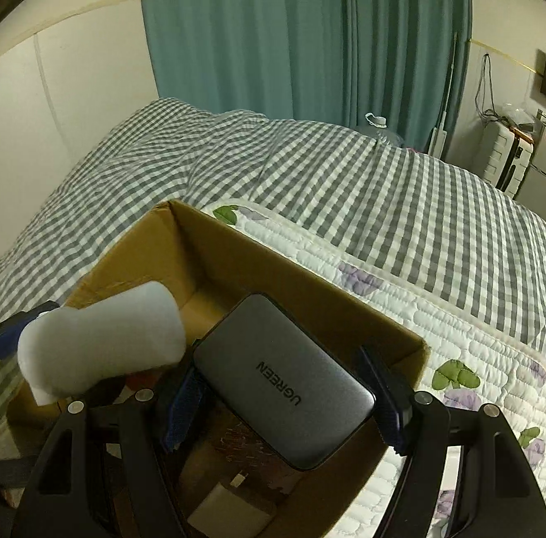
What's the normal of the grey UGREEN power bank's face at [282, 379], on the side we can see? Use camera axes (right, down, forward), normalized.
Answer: x=-0.14, y=-0.34, z=-0.93
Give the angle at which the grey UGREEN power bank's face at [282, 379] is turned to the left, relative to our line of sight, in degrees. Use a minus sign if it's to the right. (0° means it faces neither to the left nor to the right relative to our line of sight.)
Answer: 6
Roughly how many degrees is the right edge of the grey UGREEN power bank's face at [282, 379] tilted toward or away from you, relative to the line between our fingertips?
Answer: Toward by 6°
